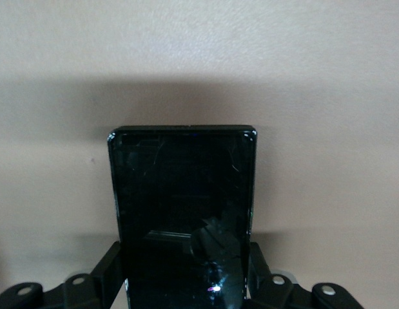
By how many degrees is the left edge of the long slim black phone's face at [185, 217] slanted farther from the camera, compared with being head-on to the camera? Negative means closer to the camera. 6
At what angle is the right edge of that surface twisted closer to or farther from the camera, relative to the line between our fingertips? 2° closer to the camera
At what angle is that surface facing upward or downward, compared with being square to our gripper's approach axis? 11° downward
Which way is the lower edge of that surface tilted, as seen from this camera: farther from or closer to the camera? farther from the camera
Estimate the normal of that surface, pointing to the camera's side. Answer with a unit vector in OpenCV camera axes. [-0.05, 0.26, -0.96]
